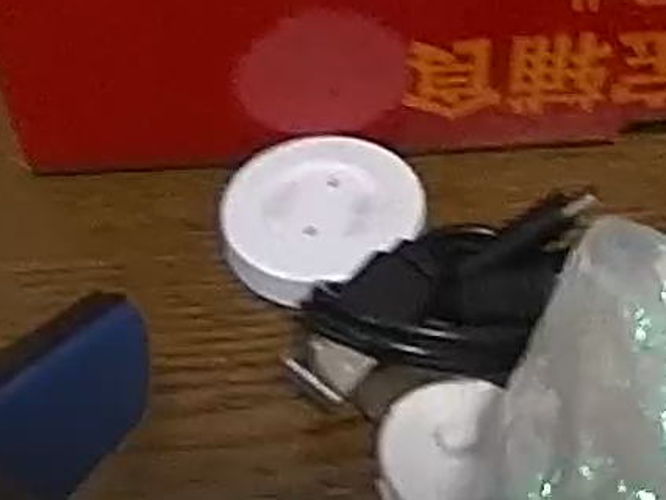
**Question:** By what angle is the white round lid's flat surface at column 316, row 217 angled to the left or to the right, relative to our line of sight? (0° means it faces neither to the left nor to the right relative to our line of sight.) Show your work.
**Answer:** Normal (right, down, forward): (-0.10, -0.65, -0.75)
Result: 8 degrees left

